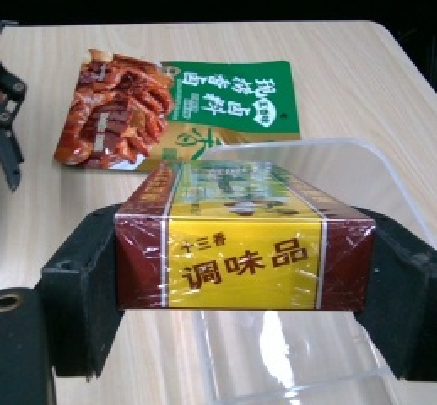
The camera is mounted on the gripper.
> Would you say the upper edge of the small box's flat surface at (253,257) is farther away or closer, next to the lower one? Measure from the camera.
Closer.
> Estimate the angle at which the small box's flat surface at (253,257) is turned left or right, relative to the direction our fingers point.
Right by 1 degree.
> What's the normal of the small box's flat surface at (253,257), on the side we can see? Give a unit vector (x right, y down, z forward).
[0.07, 0.22, -0.97]
